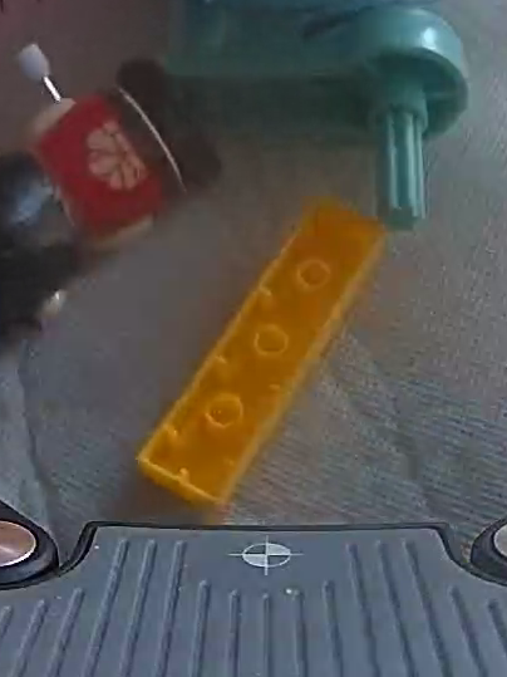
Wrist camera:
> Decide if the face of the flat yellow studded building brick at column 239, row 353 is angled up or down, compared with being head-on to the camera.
up
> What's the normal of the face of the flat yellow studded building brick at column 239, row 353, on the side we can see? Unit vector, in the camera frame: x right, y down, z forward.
x=0.01, y=-0.39, z=-0.92
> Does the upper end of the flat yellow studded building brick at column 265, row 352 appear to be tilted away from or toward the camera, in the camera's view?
away
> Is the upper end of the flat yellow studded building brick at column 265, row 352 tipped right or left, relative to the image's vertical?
right
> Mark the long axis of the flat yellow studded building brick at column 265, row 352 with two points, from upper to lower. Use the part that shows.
column 357, row 206 and column 170, row 494
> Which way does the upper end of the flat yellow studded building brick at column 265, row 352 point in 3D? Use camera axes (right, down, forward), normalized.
x=0.51, y=-0.79, z=0.34
